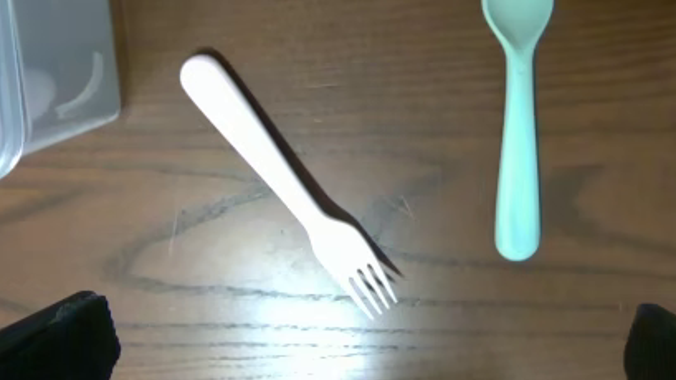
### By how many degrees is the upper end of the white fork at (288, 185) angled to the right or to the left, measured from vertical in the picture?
39 deg left

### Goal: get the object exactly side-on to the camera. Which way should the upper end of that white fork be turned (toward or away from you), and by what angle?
Turn it 6 deg away from me

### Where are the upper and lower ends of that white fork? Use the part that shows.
(187, 60) and (387, 308)

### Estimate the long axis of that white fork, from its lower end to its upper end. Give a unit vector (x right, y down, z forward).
[-0.61, -0.77, -0.15]

